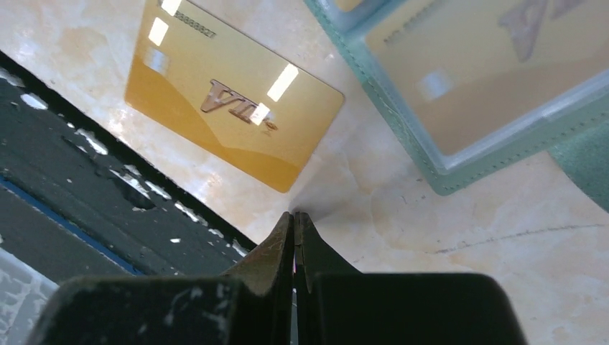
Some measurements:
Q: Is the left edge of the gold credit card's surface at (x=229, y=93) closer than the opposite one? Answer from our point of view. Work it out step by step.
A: Normal (right, down, forward): x=-0.18, y=0.44, z=-0.88
Result: No.
